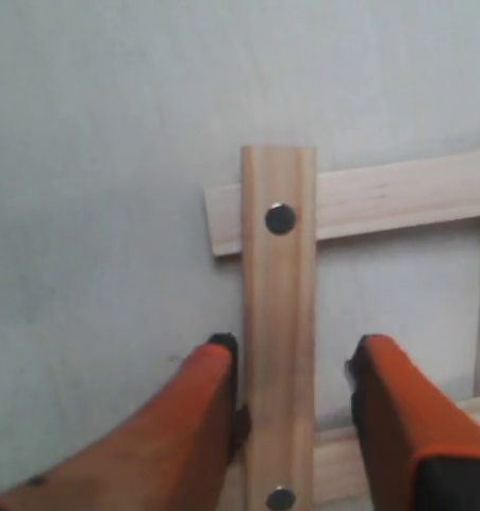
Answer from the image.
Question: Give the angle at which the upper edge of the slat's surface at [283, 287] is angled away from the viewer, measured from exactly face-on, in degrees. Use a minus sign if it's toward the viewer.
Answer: -14

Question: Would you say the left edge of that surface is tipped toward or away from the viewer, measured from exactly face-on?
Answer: Toward

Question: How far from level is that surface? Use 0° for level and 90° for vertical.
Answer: 3°

